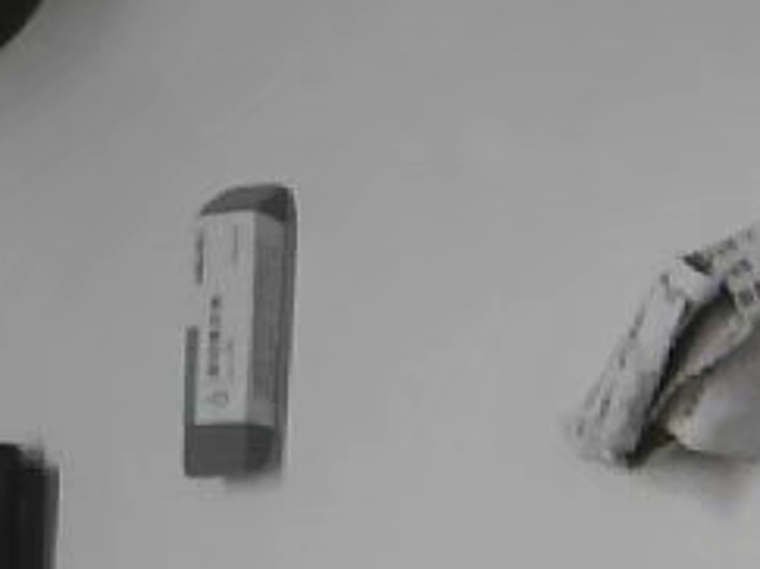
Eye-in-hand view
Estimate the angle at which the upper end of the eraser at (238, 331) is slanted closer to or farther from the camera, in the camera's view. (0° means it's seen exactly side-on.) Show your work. Ends: upper (248, 180); lower (228, 479)
Axis, lower to upper (right, down, forward): (0.08, -0.96, 0.26)
Result: 13 deg farther from the camera.
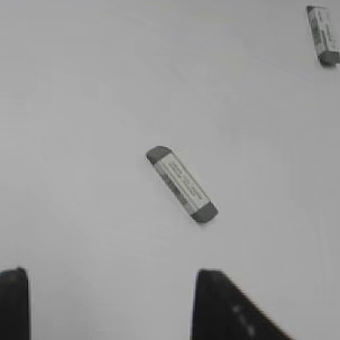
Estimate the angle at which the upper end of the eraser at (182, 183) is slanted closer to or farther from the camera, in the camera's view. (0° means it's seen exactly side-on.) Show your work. Ends: upper (154, 147); lower (210, 220)
Axis, lower to upper (right, down, forward): (-0.60, -0.79, 0.12)
Result: 5 deg farther from the camera.
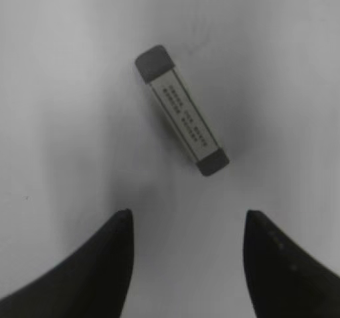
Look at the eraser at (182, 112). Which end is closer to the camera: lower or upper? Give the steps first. Ends: lower (216, 171); upper (147, 50)
Axis, upper to lower (right, down, forward): (0.49, 0.80, 0.34)
Result: The upper end.
